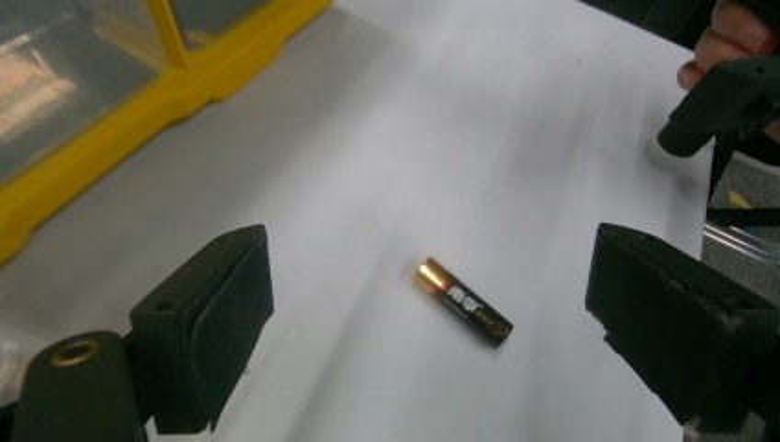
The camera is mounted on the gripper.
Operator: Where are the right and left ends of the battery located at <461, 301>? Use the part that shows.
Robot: <505, 338> and <420, 265>
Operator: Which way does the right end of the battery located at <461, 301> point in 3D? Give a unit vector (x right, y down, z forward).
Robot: x=0.75, y=0.63, z=-0.21
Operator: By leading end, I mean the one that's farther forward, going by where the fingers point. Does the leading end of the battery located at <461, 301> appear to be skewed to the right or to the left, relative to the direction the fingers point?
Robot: To the left
